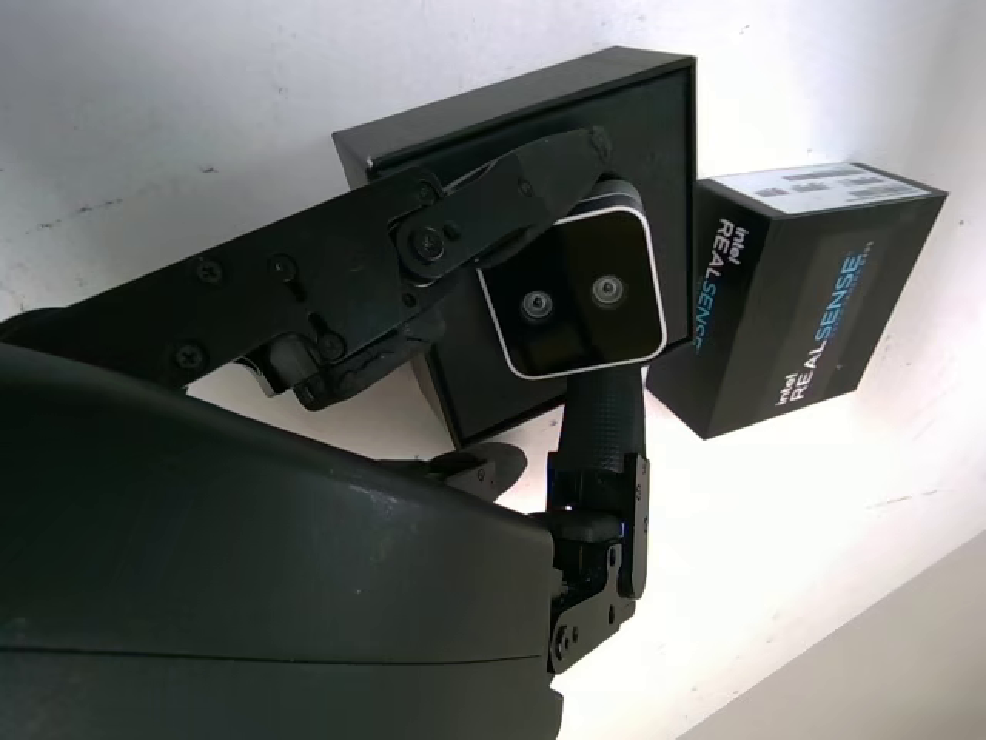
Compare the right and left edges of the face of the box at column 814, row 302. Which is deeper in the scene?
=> right
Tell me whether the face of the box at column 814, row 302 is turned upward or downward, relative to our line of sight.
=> down
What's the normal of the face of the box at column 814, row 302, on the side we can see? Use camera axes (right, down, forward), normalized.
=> x=0.40, y=0.53, z=-0.75
